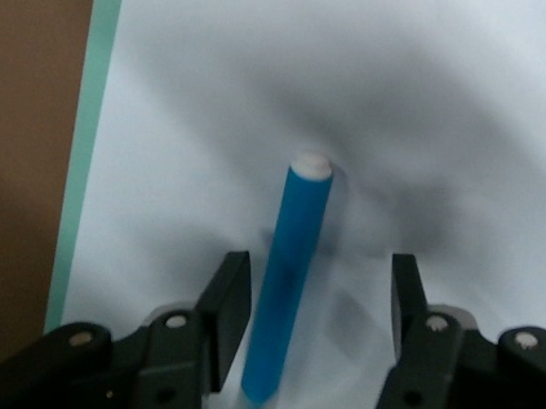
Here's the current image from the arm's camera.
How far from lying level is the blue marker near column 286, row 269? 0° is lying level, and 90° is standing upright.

1°

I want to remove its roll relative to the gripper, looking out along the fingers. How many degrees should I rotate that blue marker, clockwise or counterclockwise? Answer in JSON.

{"turn": "counterclockwise", "degrees": 15}

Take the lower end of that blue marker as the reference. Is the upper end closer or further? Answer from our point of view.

Closer

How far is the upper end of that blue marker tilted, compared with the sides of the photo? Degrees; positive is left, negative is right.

-14

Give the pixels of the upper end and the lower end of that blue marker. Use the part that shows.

column 315, row 153 and column 253, row 404

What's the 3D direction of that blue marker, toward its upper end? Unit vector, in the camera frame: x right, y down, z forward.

(0.20, -0.89, -0.42)

